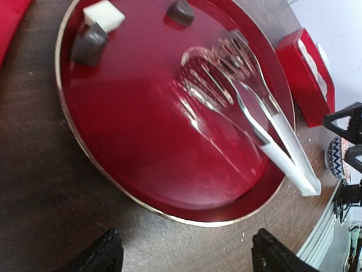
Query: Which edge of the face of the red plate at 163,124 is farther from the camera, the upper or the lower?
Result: the upper edge
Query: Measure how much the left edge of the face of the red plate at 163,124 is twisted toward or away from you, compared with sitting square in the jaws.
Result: 33° toward me
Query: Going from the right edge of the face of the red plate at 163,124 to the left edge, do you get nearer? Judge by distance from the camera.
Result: yes
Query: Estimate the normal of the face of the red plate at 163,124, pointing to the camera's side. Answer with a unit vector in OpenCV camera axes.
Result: [0.52, -0.20, -0.83]
